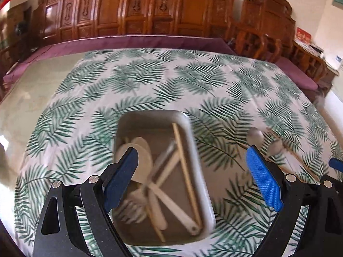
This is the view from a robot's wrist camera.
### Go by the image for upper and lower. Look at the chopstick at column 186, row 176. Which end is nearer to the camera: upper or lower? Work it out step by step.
Ends: lower column 200, row 227; upper column 174, row 122
Axis, upper to lower (right, down, forward): (0.16, 0.86, -0.49)
Result: Lower

